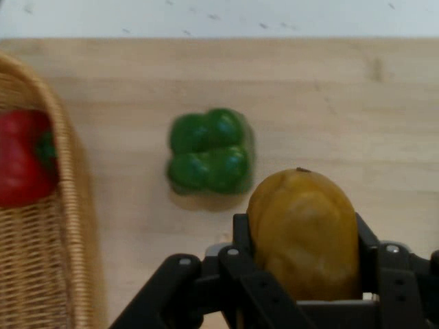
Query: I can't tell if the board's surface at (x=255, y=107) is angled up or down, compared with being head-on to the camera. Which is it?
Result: up
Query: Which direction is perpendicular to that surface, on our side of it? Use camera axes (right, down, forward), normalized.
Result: [-0.16, -0.32, -0.93]
